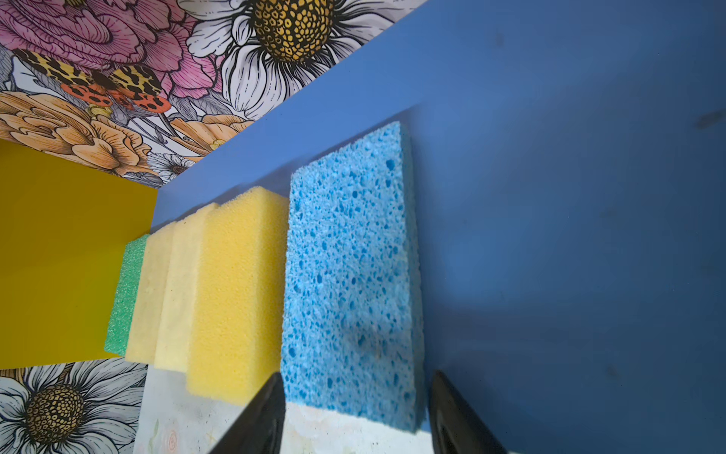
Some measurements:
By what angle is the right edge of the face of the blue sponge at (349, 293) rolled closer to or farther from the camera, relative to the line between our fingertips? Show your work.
Normal (right, down, forward): x=-0.51, y=-0.24, z=-0.83
Line between the fingertips: x=1.00, y=0.00, z=0.04
Result: 33° closer
